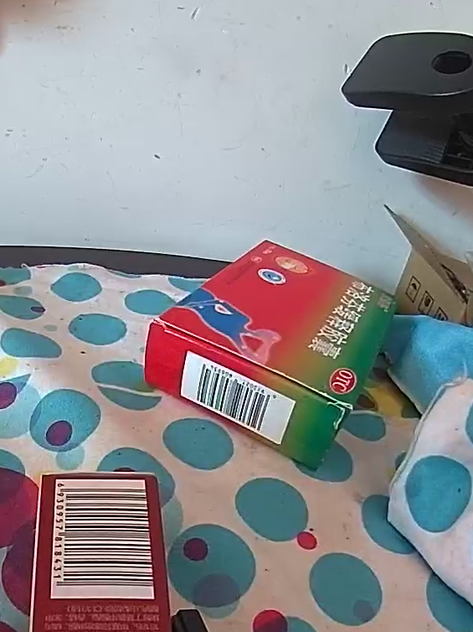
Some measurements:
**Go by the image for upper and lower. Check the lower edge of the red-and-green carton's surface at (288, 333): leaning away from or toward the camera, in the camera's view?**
toward

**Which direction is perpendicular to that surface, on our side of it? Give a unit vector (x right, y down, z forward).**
x=0.24, y=-0.83, z=-0.51

